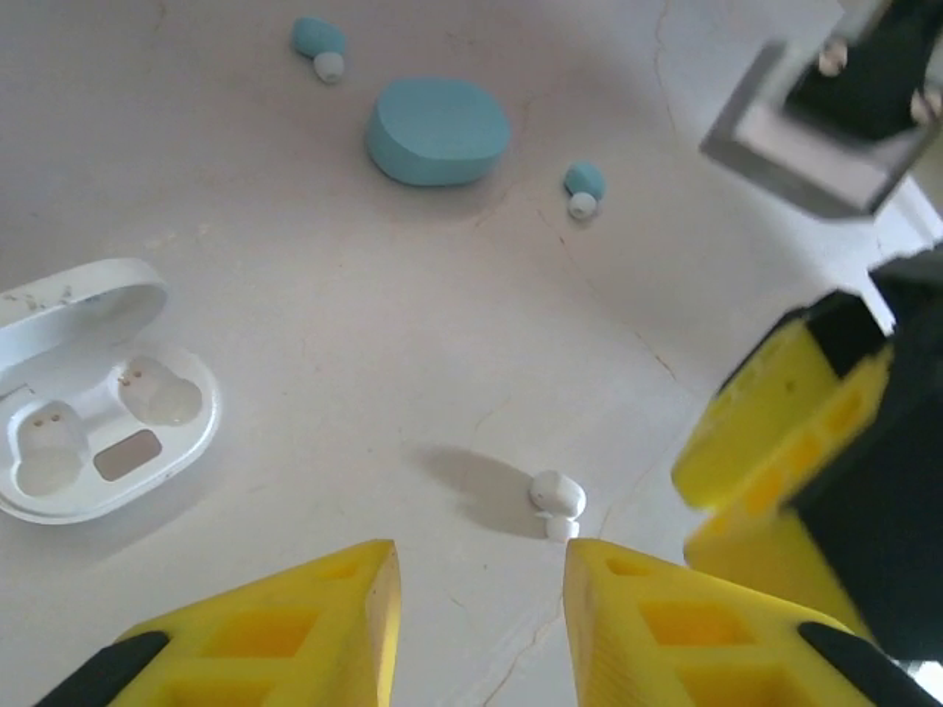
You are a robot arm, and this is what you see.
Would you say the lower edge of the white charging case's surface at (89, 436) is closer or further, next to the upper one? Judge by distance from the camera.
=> Closer.
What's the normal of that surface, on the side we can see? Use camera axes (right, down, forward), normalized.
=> (0.32, -0.35, -0.88)
